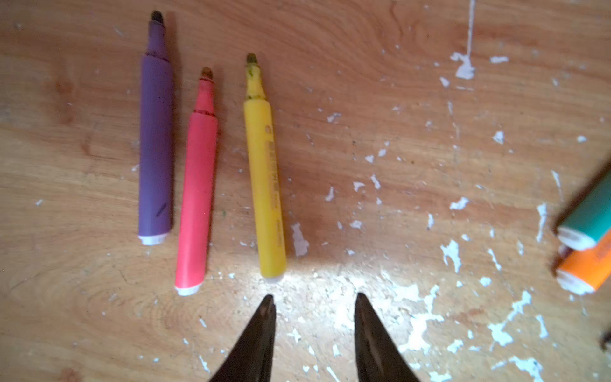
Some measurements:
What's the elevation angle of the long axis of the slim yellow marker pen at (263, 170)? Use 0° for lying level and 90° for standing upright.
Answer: 0°.
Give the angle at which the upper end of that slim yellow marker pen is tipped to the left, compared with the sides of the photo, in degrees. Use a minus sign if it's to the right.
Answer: 6
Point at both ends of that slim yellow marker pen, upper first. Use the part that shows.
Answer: (252, 53) and (274, 279)
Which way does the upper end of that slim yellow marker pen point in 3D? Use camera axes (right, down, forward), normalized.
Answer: x=-0.10, y=-0.99, z=-0.08
